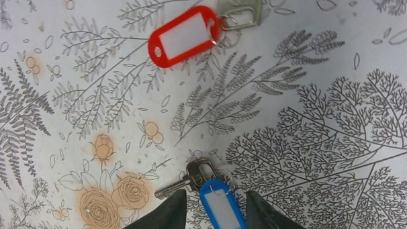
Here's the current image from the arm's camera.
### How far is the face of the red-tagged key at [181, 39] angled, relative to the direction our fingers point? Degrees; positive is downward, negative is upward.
-29

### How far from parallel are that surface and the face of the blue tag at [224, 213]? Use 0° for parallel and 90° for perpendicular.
5 deg

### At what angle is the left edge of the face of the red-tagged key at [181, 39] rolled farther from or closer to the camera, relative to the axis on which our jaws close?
farther from the camera by 20 deg

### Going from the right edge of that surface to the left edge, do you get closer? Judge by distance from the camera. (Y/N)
N

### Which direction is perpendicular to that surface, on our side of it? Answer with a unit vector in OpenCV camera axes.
(-0.39, 0.18, -0.90)

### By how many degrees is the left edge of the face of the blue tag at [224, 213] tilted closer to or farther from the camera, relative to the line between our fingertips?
farther from the camera by 16 deg

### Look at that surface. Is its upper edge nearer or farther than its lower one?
nearer

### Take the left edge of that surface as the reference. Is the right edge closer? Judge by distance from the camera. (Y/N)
Y

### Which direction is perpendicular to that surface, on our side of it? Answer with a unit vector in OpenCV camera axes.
(-0.34, 0.12, -0.93)

